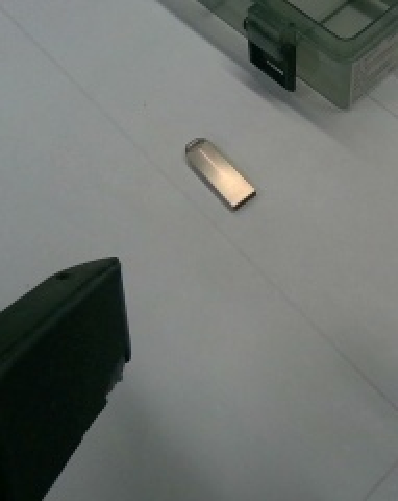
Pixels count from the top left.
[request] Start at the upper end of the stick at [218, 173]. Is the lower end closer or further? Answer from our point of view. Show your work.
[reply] Ends: lower [247, 203]; upper [189, 142]
Axis, upper to lower (right, down, forward): (0.56, 0.68, -0.48)
Result: closer
